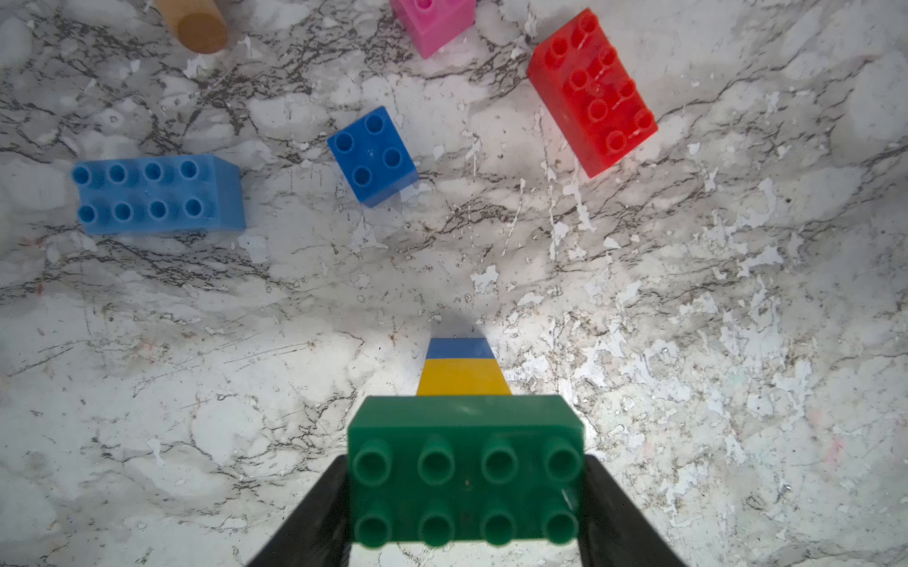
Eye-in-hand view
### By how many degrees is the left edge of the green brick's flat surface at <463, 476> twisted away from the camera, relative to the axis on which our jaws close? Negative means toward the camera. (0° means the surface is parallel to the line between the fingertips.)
1

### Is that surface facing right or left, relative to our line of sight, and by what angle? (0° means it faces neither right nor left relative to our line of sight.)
1° left.

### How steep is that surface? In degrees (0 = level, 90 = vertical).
3°.

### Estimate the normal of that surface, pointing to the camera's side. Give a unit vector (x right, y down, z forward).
x=-0.04, y=0.07, z=-1.00

